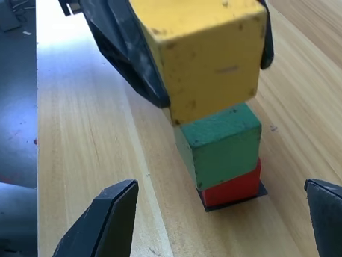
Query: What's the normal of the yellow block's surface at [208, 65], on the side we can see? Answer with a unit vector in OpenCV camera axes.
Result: x=0.28, y=0.59, z=-0.76
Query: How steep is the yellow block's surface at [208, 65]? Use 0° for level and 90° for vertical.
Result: 86 degrees
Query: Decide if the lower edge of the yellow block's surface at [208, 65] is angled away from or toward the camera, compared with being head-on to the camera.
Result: away
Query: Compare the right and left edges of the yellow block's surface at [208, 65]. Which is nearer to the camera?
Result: left
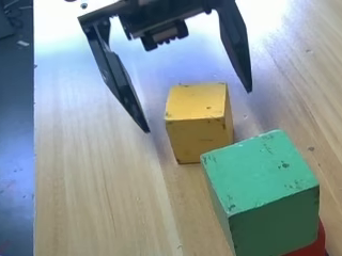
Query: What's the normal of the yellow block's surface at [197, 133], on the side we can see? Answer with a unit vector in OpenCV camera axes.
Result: x=-0.10, y=0.57, z=-0.82
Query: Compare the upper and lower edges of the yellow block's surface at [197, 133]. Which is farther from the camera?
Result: lower
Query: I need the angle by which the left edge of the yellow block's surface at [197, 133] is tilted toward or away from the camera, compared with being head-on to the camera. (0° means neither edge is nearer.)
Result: 4 degrees away
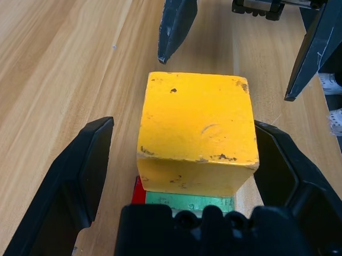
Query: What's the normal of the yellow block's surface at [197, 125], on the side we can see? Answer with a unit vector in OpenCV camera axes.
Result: x=0.03, y=-0.51, z=-0.86
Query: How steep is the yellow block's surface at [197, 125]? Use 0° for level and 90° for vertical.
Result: 2 degrees
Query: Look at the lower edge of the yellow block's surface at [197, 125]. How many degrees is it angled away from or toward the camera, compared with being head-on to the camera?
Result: 31 degrees toward
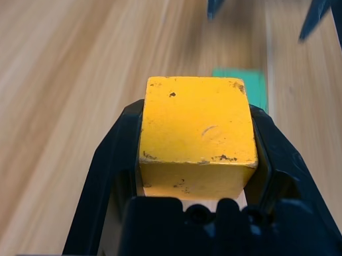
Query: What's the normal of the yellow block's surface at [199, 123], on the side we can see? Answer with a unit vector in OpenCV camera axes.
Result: x=-0.03, y=-0.54, z=-0.84
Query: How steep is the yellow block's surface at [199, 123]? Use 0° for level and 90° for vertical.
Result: 5 degrees
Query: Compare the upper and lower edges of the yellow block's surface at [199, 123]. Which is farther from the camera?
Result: upper
